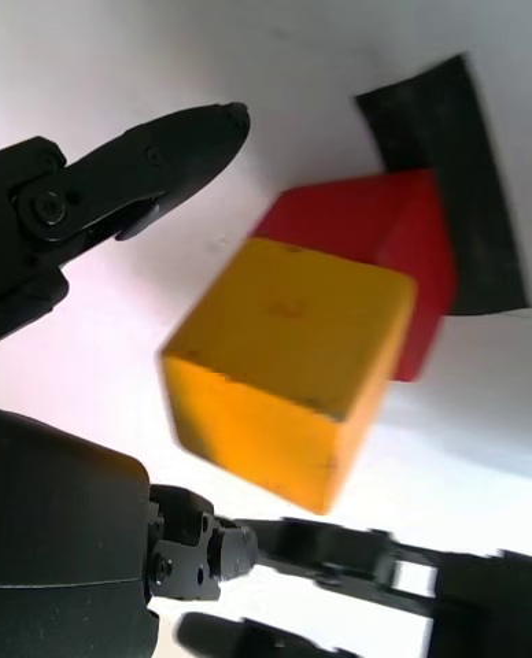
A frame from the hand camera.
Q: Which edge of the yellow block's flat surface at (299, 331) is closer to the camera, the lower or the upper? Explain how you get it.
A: Normal (right, down, forward): (-0.09, -0.66, -0.75)
Result: Lower
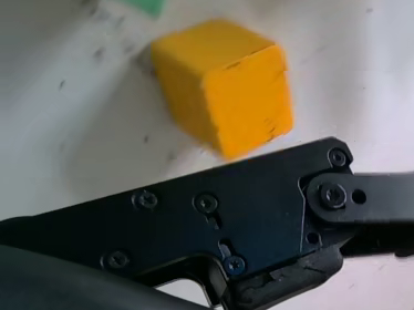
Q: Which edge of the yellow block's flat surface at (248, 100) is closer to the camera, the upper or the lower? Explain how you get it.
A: Normal (right, down, forward): (0.43, 0.41, -0.80)
Result: Upper
